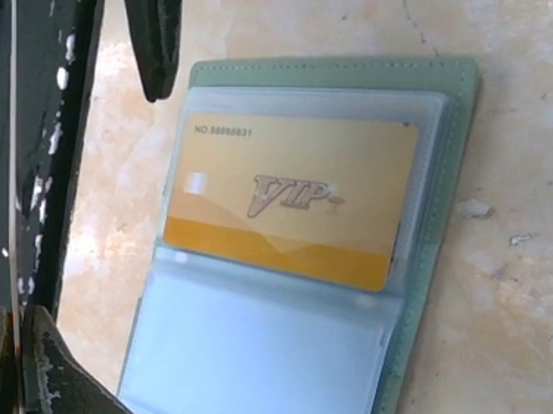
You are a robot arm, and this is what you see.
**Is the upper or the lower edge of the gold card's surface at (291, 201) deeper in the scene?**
the upper edge

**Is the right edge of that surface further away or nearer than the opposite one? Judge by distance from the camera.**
nearer

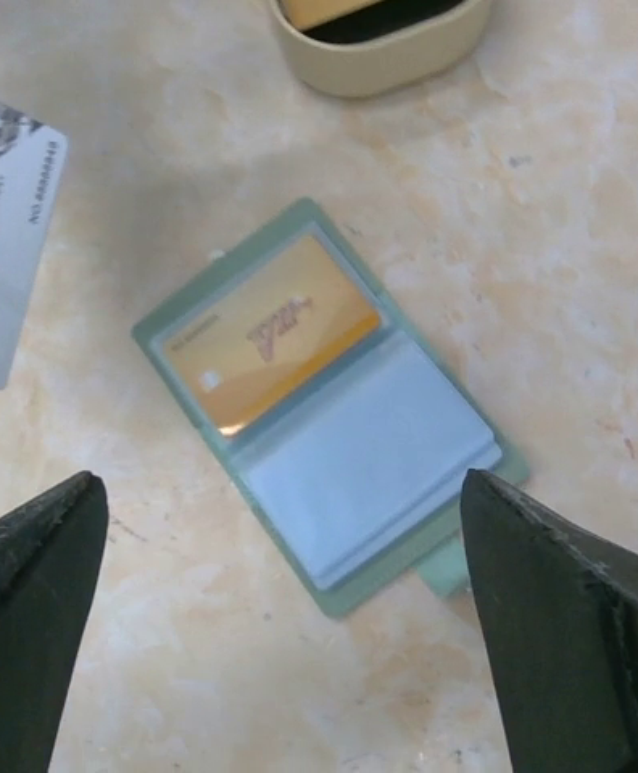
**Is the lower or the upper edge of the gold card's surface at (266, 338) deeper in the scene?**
the upper edge

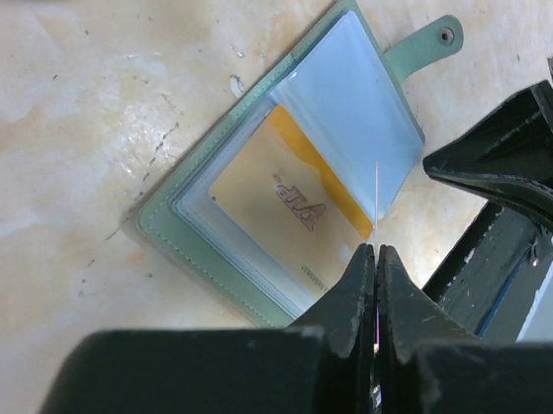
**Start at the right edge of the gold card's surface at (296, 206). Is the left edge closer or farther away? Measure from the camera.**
closer

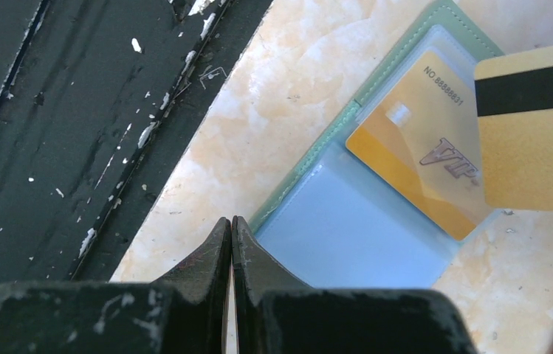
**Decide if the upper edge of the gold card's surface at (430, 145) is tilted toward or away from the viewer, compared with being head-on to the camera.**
toward the viewer

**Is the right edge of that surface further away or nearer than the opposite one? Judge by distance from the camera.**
further away

